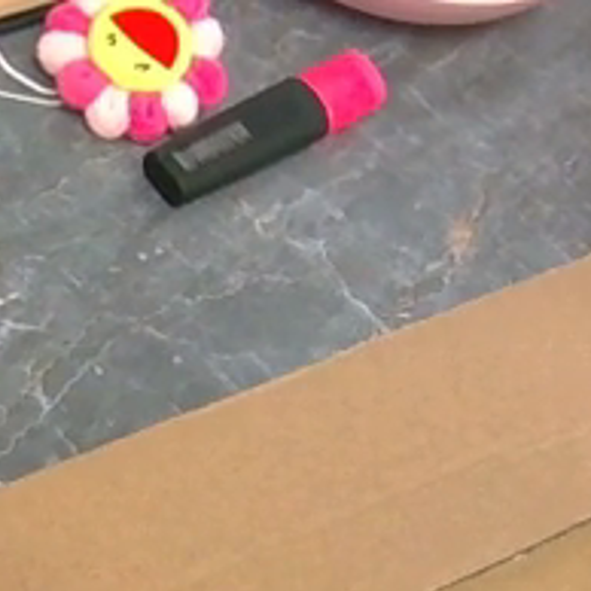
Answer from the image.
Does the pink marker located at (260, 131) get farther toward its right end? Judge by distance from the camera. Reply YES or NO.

YES

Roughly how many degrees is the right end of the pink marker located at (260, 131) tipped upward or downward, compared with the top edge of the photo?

26 degrees up

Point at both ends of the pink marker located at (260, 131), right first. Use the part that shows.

(382, 72) and (148, 185)

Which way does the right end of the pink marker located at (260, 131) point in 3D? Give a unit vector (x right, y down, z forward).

x=0.70, y=-0.34, z=0.63

